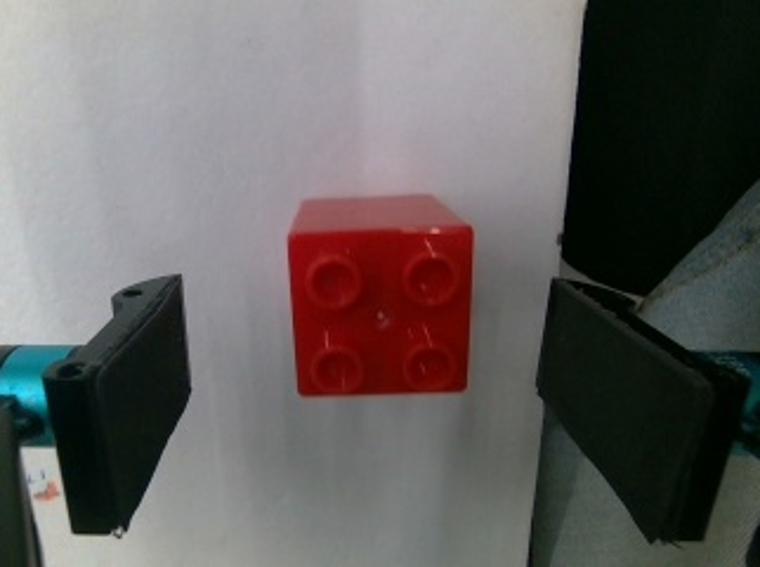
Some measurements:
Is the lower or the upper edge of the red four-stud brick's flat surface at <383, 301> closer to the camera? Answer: the upper edge
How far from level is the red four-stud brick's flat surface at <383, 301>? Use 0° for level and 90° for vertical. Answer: 6 degrees
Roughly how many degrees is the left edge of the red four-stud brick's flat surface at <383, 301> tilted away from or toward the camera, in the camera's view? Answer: 4 degrees toward the camera
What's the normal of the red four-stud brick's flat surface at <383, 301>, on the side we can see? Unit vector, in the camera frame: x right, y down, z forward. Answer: x=0.07, y=0.19, z=-0.98
